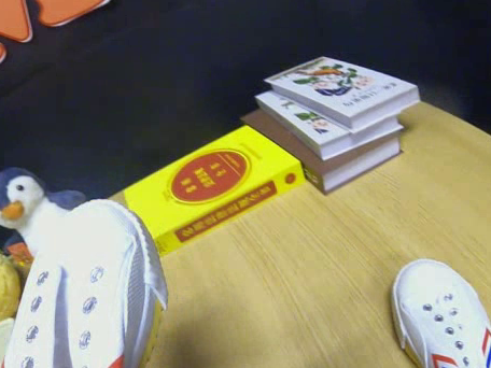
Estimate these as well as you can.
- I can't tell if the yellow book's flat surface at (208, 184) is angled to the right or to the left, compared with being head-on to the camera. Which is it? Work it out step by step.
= Normal (right, down, forward): (-0.31, -0.75, -0.59)
Result: left
